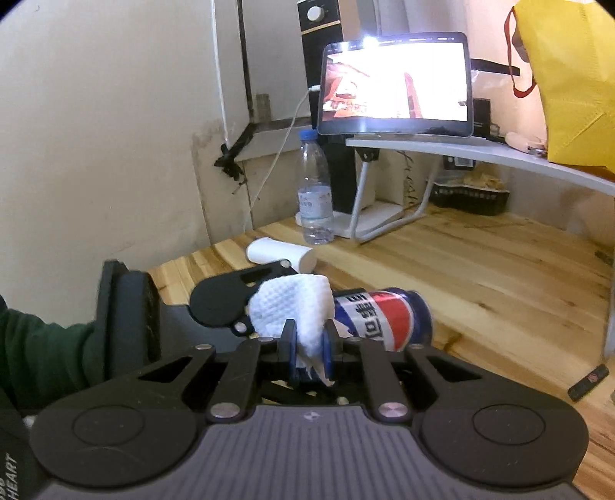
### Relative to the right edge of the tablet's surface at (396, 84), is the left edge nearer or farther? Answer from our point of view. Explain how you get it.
Normal (right, down, forward): x=-0.59, y=0.10, z=-0.80
Result: farther

